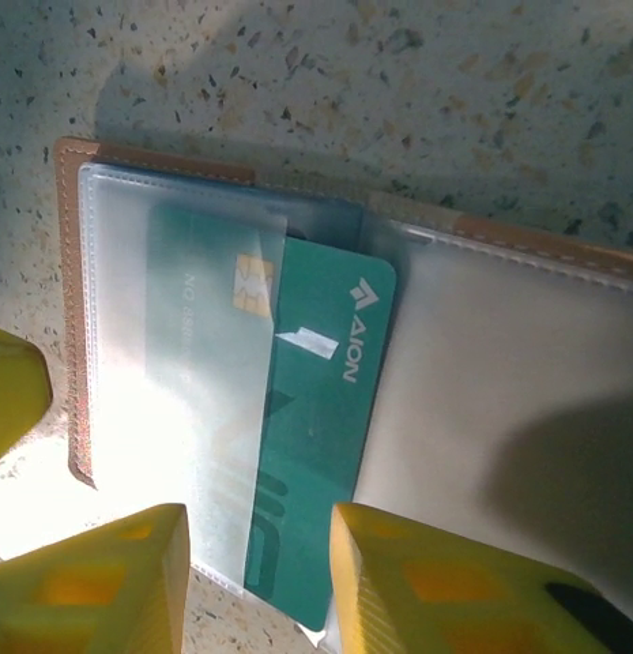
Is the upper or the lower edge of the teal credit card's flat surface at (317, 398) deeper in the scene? Lower
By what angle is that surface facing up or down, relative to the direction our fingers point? 7 deg up
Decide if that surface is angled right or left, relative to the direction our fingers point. Left
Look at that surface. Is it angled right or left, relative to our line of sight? Left
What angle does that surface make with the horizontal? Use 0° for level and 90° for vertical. 3 deg
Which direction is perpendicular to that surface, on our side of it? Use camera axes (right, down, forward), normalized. (-0.41, 0.29, -0.87)
